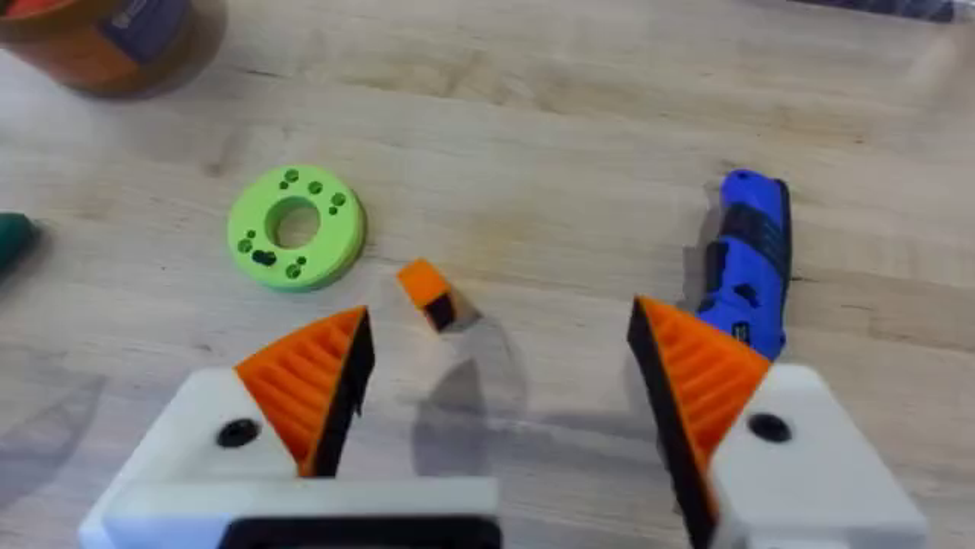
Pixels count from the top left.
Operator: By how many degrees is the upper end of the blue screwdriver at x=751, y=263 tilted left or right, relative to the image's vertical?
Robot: Right by 5°
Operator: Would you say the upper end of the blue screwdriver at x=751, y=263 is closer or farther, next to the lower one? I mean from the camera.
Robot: Farther
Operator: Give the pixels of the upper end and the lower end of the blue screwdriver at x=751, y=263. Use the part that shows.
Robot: x=759, y=169 and x=744, y=356
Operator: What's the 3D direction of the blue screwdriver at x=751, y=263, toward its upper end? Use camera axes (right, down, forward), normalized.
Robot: (0.23, -0.93, 0.30)
